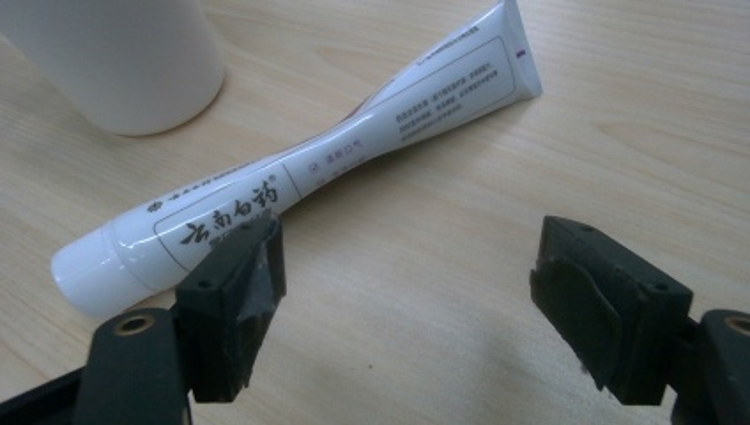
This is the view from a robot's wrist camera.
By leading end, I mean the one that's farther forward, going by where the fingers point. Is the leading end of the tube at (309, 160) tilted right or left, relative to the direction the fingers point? right
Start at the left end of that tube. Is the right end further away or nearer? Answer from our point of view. further away
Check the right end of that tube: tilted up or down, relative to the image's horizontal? up
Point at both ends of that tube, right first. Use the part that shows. (530, 41) and (63, 294)
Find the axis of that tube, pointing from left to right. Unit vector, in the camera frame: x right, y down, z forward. [0.83, -0.50, 0.24]
